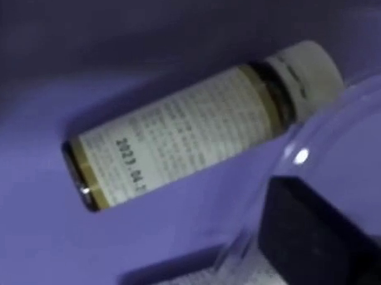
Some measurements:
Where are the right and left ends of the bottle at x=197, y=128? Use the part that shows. x=336, y=67 and x=74, y=182
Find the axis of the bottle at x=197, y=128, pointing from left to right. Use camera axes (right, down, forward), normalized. (0.90, -0.41, 0.14)
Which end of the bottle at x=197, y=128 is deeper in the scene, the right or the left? right
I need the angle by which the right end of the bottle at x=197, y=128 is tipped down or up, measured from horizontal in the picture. 23 degrees up
